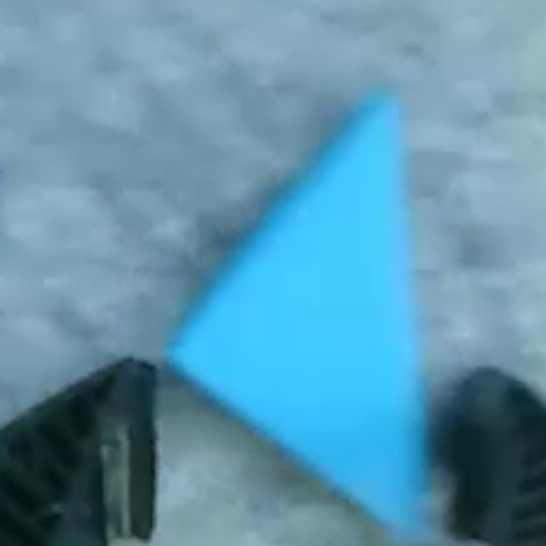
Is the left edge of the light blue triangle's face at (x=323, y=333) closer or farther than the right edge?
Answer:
closer
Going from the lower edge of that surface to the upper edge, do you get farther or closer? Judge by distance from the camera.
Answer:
closer
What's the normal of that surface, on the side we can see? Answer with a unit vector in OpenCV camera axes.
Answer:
x=0.10, y=0.21, z=-0.97
